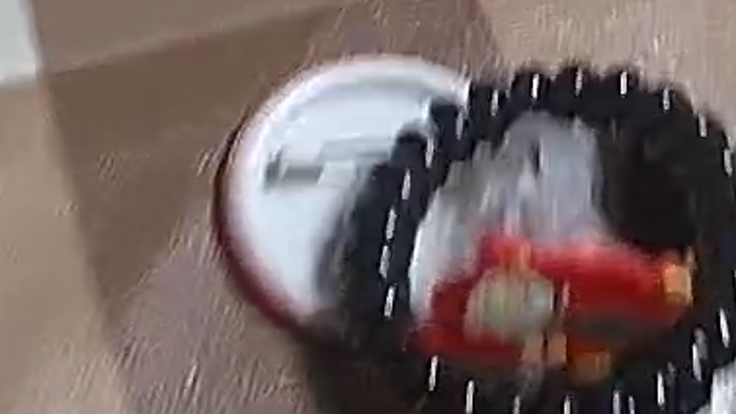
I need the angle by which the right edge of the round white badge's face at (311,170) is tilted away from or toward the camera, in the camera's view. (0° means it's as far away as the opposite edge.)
5° away
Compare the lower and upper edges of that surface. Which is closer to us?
Lower
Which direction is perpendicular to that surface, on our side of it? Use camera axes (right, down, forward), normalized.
(0.12, -0.39, -0.91)
